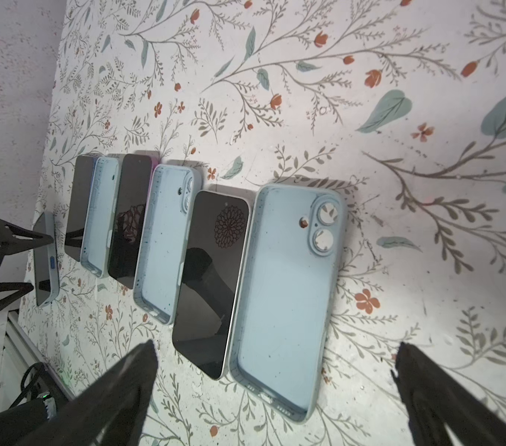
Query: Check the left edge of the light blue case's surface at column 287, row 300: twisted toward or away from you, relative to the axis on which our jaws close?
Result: away from me
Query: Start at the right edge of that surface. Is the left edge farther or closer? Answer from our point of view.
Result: farther
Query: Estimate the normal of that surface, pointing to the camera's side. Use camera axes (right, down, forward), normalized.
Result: (-0.62, -0.07, -0.78)
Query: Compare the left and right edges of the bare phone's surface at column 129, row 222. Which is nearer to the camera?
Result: the right edge
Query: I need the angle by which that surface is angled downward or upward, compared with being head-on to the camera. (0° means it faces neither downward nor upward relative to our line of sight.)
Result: upward by 6 degrees
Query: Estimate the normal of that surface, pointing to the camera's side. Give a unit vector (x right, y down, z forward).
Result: (-0.61, -0.04, -0.79)
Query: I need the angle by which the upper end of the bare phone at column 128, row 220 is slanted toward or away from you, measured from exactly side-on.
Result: toward me by 5 degrees
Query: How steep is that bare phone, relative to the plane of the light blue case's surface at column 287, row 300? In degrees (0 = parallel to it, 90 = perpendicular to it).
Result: 2 degrees
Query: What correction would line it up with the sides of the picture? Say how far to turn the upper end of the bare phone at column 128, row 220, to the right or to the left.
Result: turn it to the left by 7 degrees
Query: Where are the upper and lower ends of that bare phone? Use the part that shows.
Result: column 136, row 153 and column 119, row 288
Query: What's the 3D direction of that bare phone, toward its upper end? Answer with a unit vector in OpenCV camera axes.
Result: (0.14, -0.99, -0.05)
